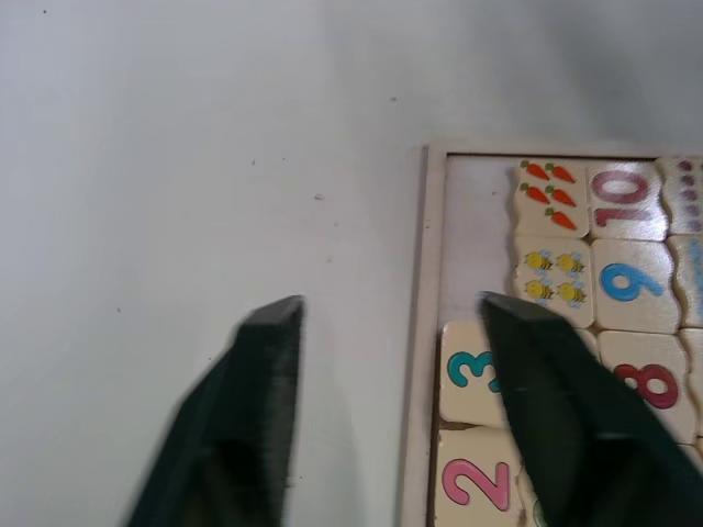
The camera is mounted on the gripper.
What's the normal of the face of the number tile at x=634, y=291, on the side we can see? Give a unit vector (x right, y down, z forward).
[-0.14, -0.38, -0.92]
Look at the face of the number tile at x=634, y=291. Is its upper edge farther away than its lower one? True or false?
True
